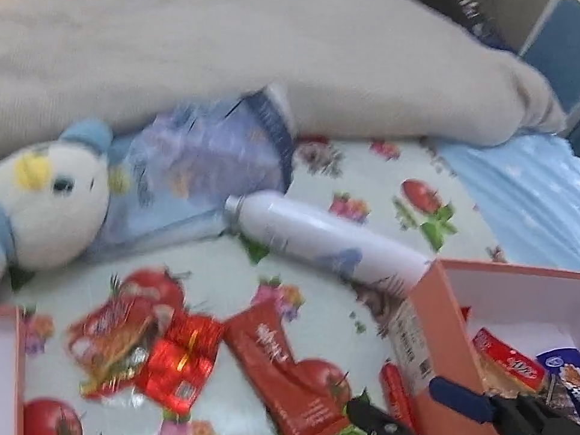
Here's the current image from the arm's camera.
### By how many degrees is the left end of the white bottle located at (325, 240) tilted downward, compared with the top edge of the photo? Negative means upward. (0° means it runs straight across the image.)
-22

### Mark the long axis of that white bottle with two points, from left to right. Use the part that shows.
(226, 201) and (422, 282)

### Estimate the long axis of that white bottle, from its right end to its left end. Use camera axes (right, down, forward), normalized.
(-0.93, -0.36, 0.01)

